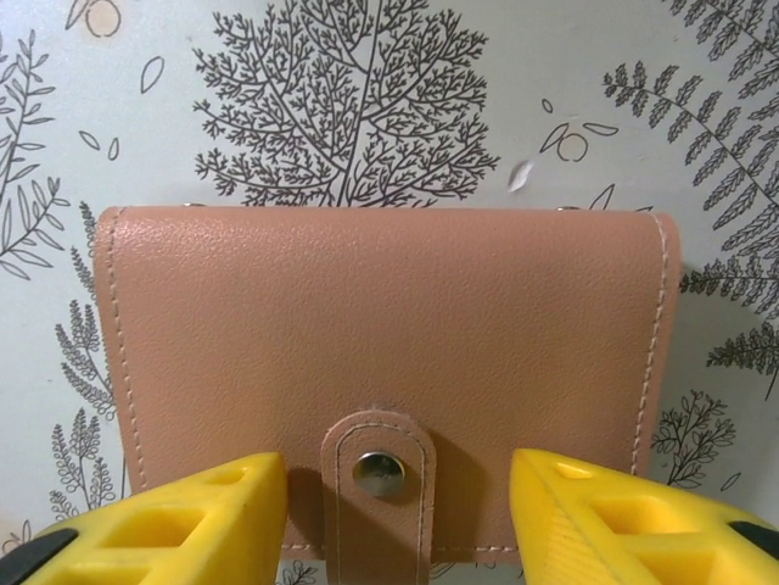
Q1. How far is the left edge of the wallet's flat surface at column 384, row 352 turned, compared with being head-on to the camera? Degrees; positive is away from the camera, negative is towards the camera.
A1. 3

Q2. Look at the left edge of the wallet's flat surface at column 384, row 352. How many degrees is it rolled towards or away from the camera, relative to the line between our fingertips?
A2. 2° away

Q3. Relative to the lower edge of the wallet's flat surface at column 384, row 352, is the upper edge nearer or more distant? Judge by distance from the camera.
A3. Nearer

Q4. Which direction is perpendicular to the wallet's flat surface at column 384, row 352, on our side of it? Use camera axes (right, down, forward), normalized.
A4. x=-0.03, y=0.23, z=-0.97

